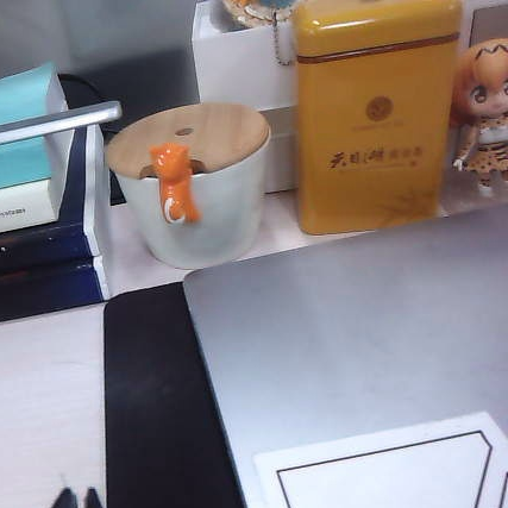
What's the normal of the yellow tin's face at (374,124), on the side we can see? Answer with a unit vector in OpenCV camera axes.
x=0.02, y=0.56, z=-0.83

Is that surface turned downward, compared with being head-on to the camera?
Yes.

